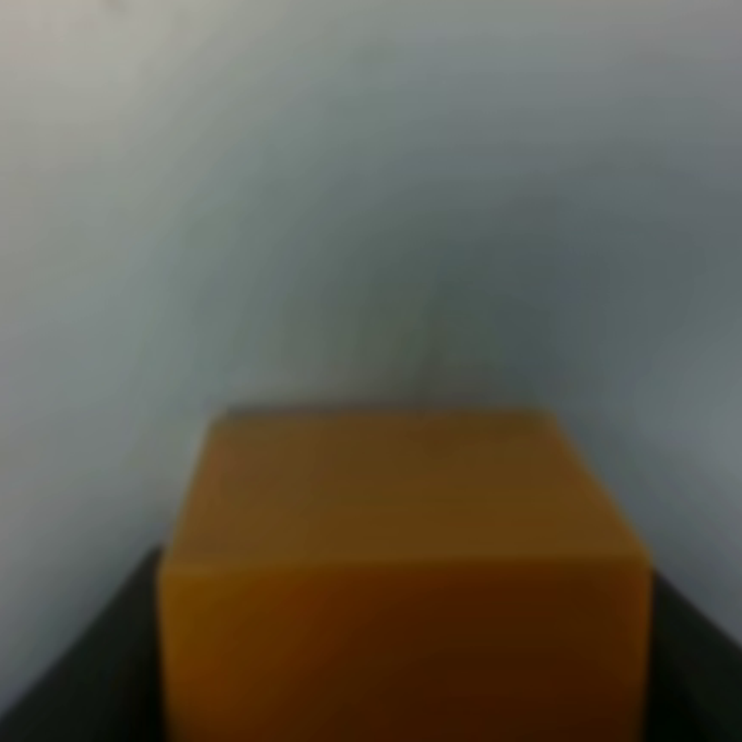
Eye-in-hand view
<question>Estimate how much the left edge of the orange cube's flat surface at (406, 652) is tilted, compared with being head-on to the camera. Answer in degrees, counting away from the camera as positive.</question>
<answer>-6</answer>
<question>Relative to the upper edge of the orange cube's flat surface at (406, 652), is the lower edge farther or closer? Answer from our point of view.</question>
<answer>Farther.</answer>
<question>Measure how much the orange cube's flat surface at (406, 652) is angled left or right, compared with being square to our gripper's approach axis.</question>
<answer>0 deg.</answer>
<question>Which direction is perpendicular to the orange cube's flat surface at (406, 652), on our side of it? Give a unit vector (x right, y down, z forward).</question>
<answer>[0.06, 0.27, -0.96]</answer>
